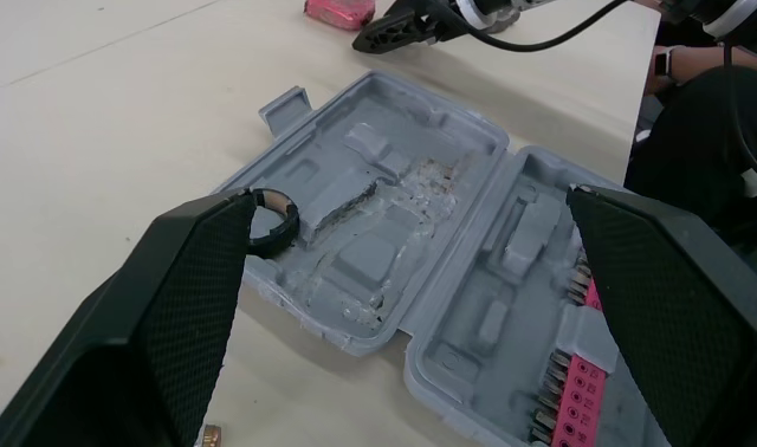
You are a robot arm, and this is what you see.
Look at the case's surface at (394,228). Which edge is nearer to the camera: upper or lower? Lower.
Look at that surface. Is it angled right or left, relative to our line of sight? Right.
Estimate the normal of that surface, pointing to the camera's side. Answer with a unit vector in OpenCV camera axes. [0.16, -0.62, -0.77]
